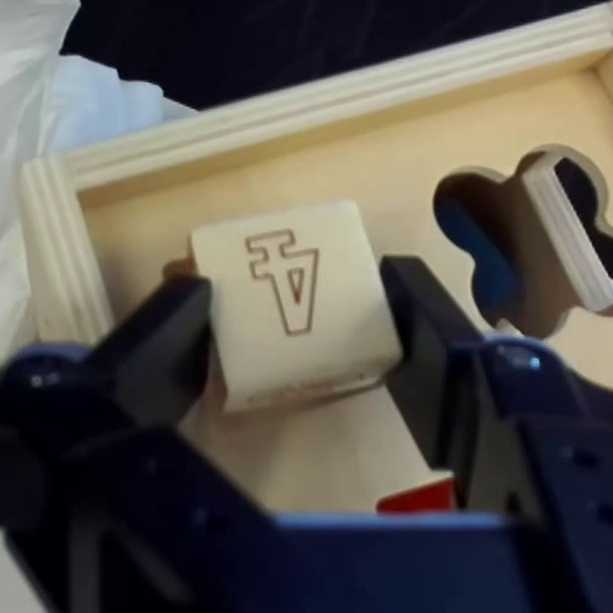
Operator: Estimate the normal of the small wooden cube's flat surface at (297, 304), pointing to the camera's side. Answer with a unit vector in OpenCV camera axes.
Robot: x=0.13, y=-0.13, z=-0.98
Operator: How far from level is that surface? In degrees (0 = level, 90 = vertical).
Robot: 11°
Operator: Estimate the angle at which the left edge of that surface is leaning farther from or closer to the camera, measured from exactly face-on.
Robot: Closer by 7°
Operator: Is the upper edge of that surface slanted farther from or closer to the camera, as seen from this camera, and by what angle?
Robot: Farther by 7°
